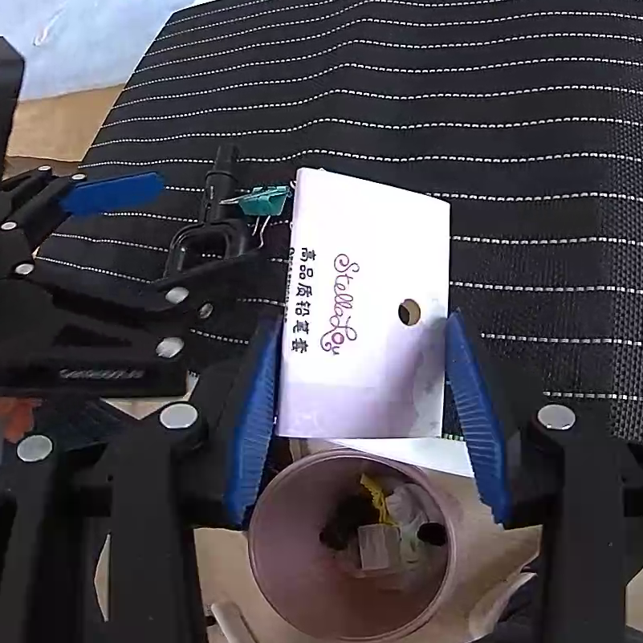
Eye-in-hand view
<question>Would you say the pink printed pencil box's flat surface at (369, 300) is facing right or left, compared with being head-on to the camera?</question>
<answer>right</answer>
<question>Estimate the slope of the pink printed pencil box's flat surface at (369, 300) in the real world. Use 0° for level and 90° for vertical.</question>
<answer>47°</answer>
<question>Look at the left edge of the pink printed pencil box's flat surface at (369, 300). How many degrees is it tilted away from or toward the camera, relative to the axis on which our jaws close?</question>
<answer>toward by 25°</answer>
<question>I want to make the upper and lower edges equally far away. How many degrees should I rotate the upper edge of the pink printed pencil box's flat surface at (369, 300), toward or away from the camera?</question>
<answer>turn it toward the camera by 5°</answer>
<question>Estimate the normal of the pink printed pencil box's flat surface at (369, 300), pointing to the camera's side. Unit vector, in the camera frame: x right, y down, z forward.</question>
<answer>(0.35, -0.03, -0.94)</answer>
